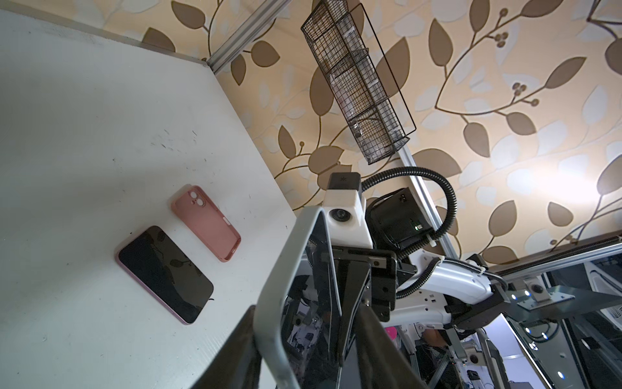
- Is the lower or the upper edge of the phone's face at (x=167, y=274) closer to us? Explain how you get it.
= Normal (right, down, forward): x=0.82, y=-0.40, z=-0.41
Result: Lower.
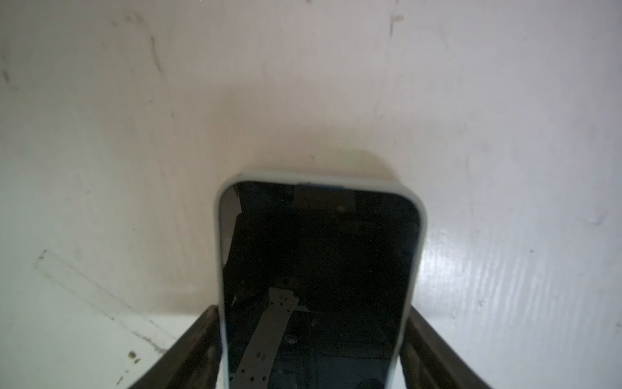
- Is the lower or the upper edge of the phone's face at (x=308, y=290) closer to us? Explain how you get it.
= Normal (right, down, forward): x=-0.04, y=0.20, z=-0.98
Result: Upper.
